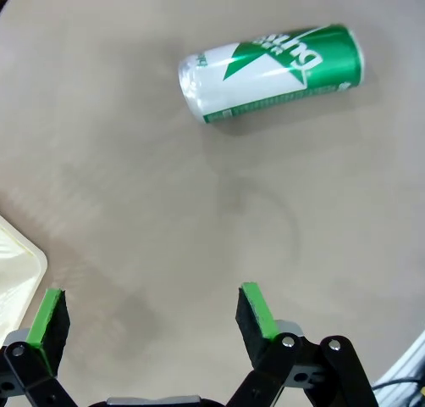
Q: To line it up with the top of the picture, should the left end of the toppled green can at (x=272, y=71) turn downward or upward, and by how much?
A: turn it upward by 14 deg
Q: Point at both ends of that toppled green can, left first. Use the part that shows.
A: (x=184, y=96) and (x=362, y=52)
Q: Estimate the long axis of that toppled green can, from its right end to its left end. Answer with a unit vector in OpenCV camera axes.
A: (-0.96, 0.22, 0.17)
